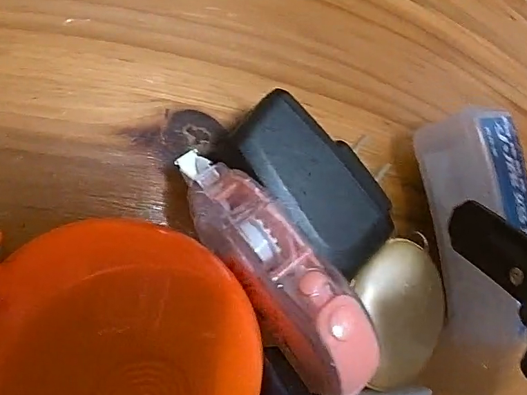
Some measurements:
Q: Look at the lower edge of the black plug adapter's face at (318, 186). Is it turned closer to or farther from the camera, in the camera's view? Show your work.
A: Normal (right, down, forward): [0.37, -0.15, -0.92]
Result: Closer
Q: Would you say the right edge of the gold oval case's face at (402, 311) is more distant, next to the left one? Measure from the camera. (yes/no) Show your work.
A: Normal (right, down, forward): [0.41, -0.14, -0.90]
Result: Yes
